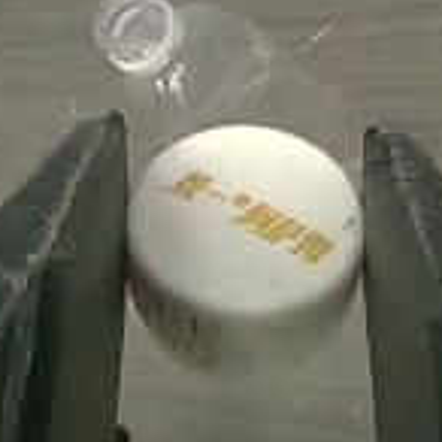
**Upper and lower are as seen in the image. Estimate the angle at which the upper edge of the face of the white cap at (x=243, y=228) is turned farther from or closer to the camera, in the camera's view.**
29° farther.

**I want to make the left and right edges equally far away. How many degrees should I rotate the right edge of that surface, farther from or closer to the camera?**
Turn it 2° closer to the camera.

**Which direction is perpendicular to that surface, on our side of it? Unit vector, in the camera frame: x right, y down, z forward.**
(0.02, -0.49, -0.87)

